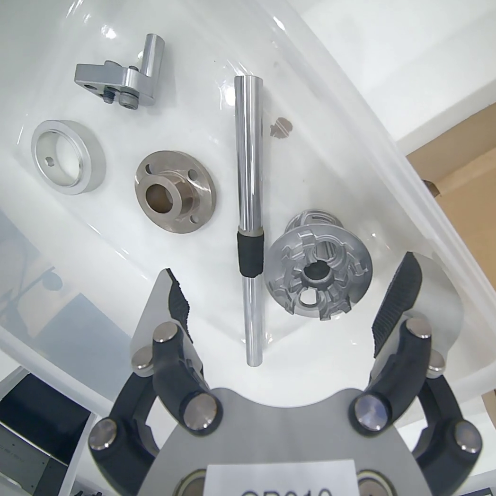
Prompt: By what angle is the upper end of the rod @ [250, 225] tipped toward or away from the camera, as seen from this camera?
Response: 26° toward

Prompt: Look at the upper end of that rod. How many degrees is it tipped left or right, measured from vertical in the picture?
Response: 1° left

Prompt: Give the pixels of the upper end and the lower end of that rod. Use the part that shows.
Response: [247, 75] and [254, 366]

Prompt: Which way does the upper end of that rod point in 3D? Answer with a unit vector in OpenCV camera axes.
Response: [-0.03, -0.92, -0.40]

